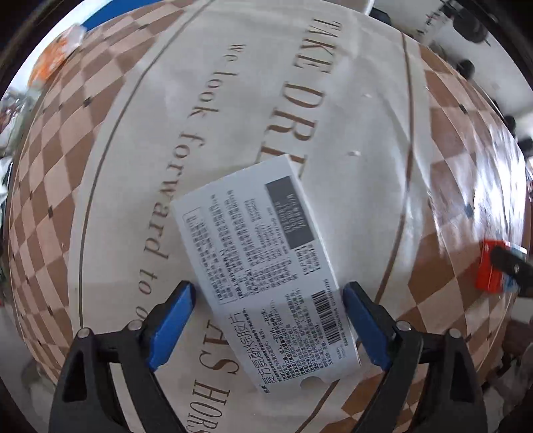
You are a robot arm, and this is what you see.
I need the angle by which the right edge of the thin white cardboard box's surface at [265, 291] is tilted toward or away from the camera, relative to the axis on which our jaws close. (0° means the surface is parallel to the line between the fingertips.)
2 degrees toward
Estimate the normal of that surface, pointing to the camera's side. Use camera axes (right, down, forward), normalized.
[-0.03, -0.03, -1.00]
